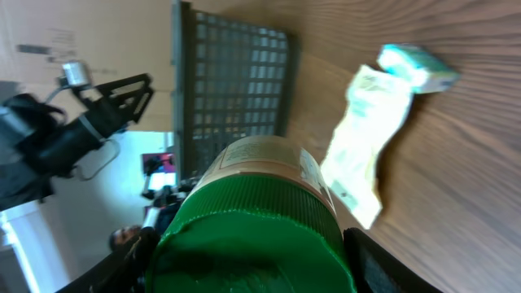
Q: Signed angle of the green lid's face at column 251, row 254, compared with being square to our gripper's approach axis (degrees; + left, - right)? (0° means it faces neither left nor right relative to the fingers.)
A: 4
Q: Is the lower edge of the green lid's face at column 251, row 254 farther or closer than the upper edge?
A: Farther.
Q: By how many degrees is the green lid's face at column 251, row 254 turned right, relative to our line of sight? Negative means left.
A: -7
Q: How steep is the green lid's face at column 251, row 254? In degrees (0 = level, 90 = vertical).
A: 66 degrees.
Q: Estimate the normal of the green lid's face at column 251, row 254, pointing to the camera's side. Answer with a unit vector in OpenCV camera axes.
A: [-0.06, 0.28, -0.96]
